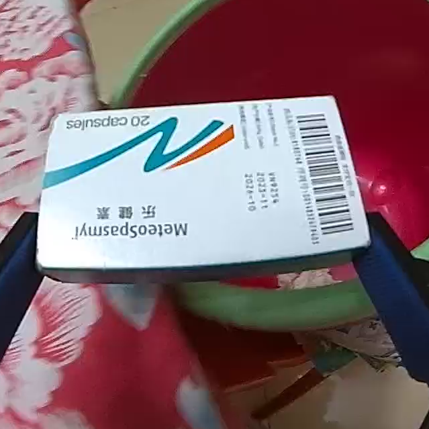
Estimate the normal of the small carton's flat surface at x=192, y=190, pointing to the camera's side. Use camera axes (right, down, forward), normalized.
x=0.01, y=-0.36, z=-0.93

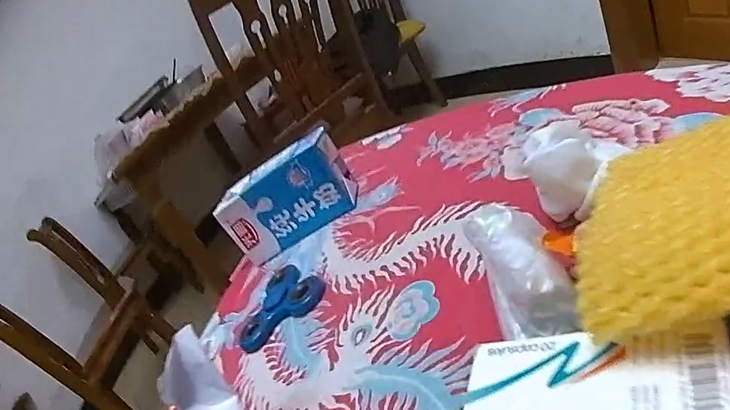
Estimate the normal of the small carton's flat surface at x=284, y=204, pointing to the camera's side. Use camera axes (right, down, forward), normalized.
x=-0.07, y=0.47, z=-0.88

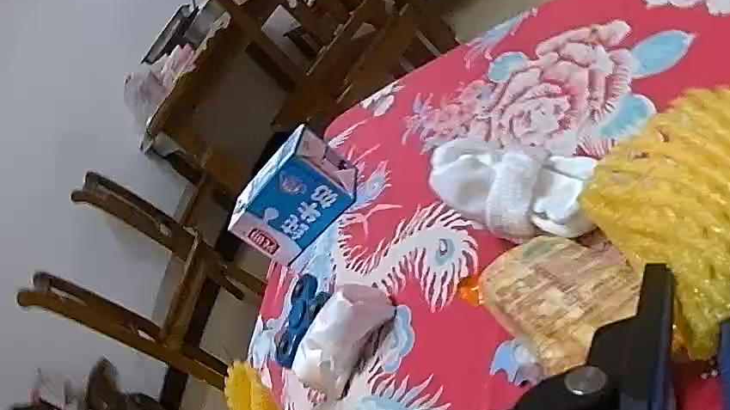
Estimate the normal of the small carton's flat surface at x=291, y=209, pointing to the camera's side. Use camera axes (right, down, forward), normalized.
x=-0.07, y=0.66, z=-0.74

